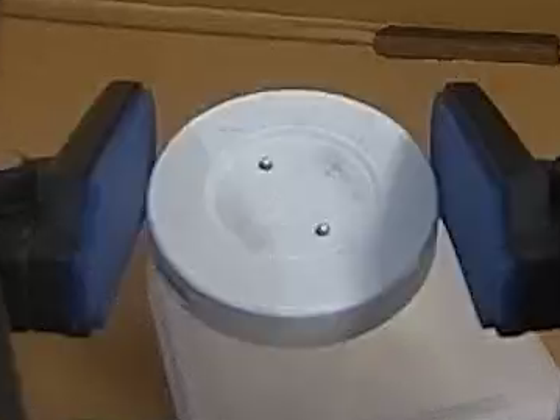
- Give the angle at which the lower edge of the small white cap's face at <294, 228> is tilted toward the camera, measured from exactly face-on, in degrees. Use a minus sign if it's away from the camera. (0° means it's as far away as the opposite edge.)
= 27
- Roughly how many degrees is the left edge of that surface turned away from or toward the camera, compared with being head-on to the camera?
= 2° toward
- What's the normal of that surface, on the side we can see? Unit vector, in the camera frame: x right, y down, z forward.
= [0.03, -0.47, -0.88]
